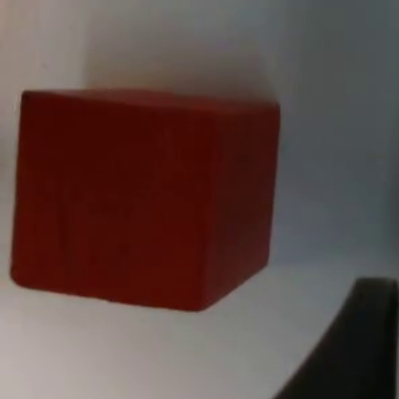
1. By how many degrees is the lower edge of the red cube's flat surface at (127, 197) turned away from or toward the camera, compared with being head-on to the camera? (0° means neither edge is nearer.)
8° away from the camera.
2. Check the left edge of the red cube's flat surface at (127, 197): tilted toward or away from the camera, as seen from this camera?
Away from the camera.
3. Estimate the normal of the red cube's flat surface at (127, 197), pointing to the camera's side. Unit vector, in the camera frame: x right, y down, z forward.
x=-0.37, y=0.13, z=-0.92
